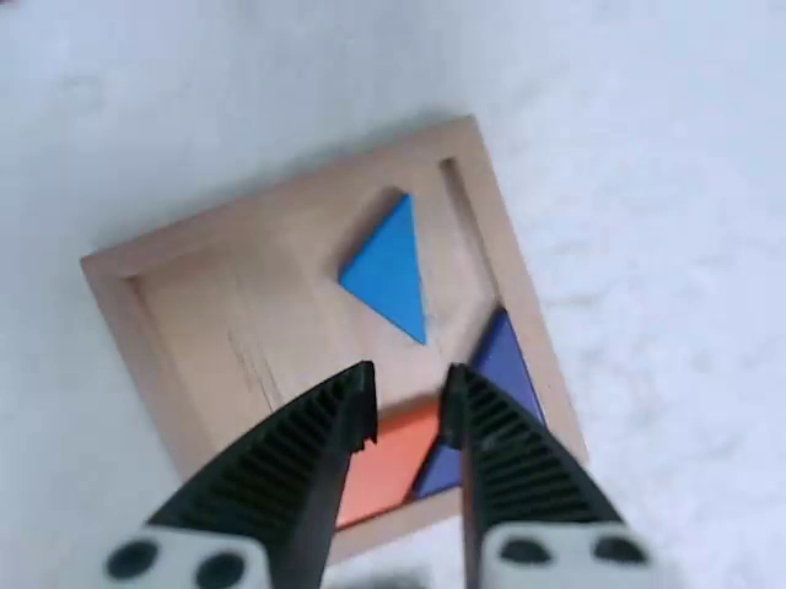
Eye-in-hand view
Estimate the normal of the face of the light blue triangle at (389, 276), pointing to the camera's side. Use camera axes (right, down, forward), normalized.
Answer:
[0.15, 0.16, -0.98]
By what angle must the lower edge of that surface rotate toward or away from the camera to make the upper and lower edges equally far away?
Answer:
Turn it 8 degrees toward the camera.
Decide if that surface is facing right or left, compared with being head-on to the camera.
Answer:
Right.
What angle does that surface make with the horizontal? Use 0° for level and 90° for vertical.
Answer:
3 degrees.
